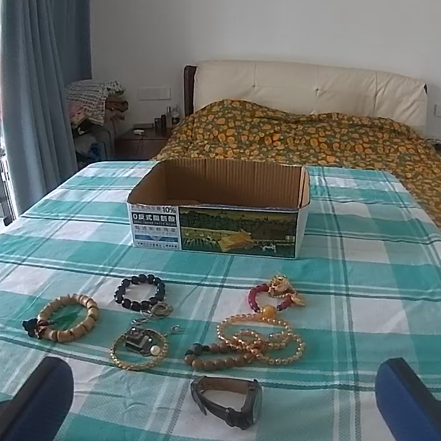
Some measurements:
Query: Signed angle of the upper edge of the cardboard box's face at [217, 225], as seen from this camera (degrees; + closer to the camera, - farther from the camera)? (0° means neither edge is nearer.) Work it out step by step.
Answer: Normal (right, down, forward): [-0.18, 0.45, -0.88]
Result: 28
